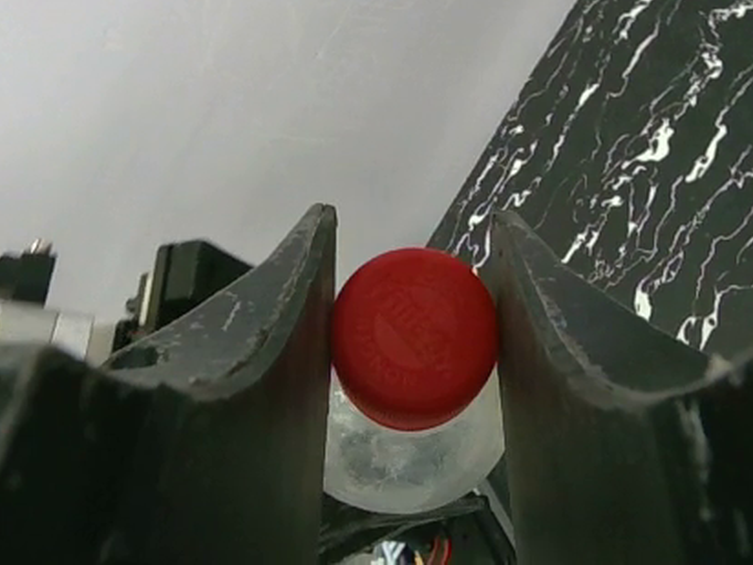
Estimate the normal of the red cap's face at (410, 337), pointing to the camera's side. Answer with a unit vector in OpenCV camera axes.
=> x=0.00, y=-0.32, z=-0.95
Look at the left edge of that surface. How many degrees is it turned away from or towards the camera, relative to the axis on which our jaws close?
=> 4° towards.
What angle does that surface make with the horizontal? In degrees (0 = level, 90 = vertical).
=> 56°.
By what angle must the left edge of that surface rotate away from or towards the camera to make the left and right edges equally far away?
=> Turn it 2° away from the camera.
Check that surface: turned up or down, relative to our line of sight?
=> Up.
